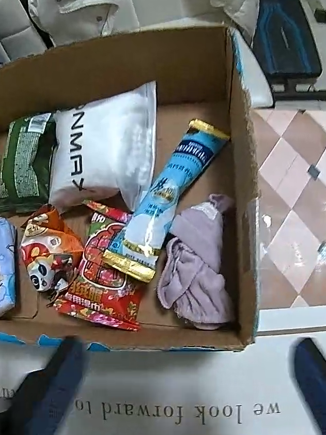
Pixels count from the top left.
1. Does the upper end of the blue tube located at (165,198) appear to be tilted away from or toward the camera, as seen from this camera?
Away from the camera.
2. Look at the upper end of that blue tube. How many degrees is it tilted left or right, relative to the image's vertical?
31° right.
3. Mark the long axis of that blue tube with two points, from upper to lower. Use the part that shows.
(210,124) and (121,273)
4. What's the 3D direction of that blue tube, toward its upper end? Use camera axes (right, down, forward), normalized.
(0.46, -0.79, 0.40)
